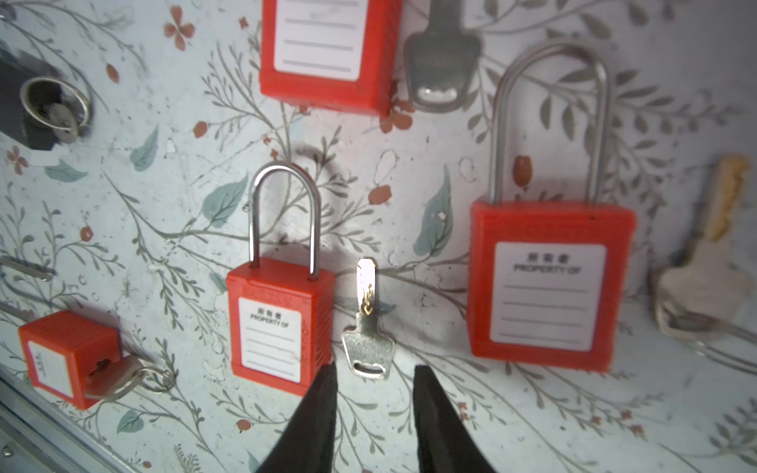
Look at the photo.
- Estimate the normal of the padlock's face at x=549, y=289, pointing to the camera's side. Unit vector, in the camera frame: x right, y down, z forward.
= x=-0.24, y=0.26, z=-0.93
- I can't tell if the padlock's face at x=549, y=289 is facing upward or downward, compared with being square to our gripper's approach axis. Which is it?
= up
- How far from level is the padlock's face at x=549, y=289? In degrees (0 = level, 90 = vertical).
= 1 degree
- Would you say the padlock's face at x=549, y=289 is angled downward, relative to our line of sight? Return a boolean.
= true
